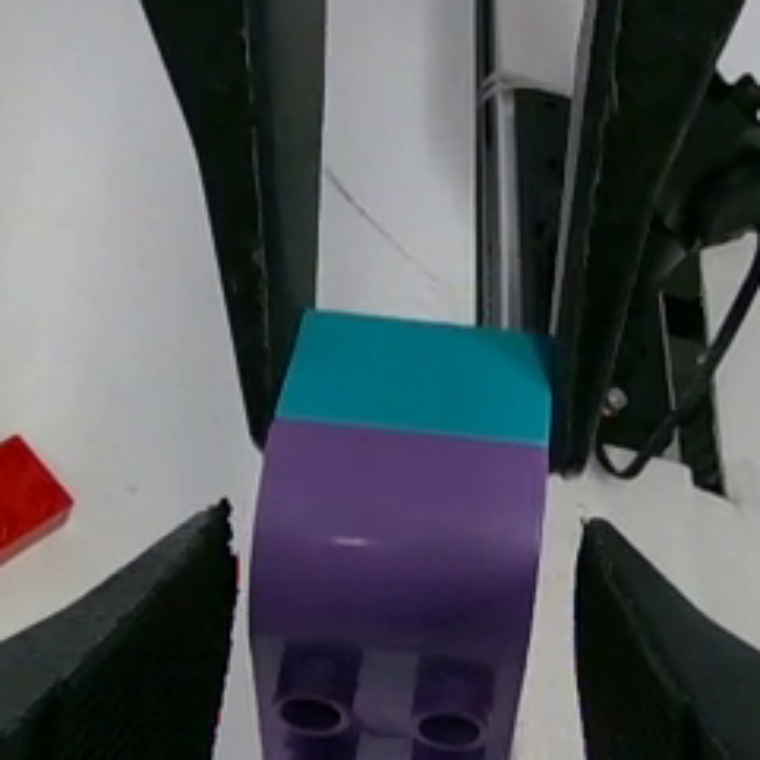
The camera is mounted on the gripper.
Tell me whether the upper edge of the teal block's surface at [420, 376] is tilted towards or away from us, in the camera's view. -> away
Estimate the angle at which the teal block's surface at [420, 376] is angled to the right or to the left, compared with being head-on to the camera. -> right by 4 degrees
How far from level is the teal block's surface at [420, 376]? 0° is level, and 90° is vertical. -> 23 degrees
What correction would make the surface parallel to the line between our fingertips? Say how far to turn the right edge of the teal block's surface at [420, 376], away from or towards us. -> turn it towards us by 4 degrees
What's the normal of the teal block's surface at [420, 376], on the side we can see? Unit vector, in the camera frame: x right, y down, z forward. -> (0.02, -0.67, -0.74)
